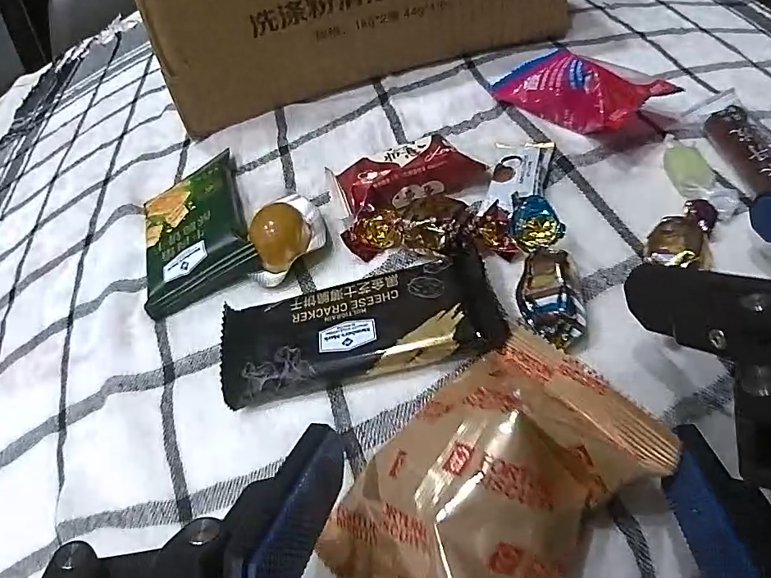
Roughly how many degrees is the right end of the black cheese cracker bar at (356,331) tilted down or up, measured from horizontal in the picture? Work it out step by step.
Ends: right (497,291); left (216,371)
Result: Up by 16 degrees.
